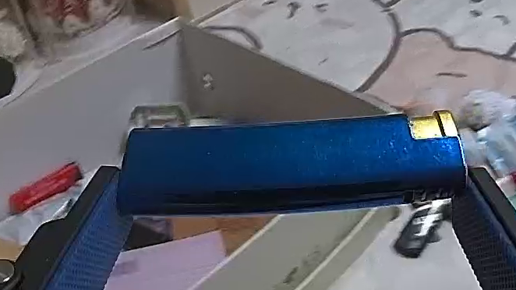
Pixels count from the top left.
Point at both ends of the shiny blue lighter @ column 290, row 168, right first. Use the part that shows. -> column 464, row 149 and column 115, row 176
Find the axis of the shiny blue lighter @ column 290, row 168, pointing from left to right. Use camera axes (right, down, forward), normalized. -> (0.99, -0.07, -0.11)
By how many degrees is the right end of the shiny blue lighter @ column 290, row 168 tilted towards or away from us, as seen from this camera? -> 3° towards
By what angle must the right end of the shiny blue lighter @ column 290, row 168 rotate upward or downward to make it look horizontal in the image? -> Turn it 4° down
